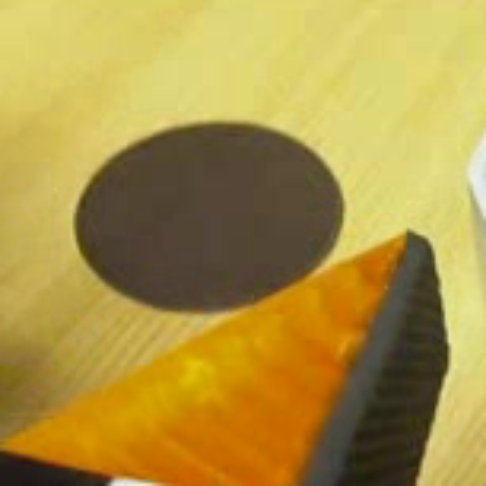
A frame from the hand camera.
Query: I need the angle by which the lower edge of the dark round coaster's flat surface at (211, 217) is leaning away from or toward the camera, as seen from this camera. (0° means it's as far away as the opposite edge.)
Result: 37 deg toward
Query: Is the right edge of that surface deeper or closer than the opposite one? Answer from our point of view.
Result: closer
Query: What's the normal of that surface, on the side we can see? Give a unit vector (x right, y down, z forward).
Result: [-0.23, -0.56, -0.79]
